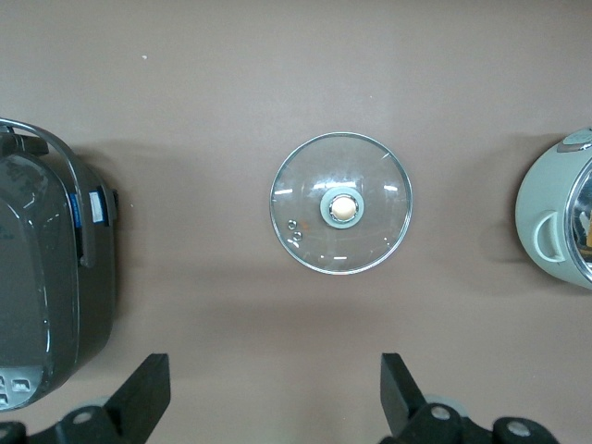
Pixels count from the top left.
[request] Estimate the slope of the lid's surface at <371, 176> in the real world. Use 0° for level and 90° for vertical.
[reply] 0°
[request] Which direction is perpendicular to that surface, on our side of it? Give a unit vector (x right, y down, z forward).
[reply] (-0.01, 0.12, -0.99)
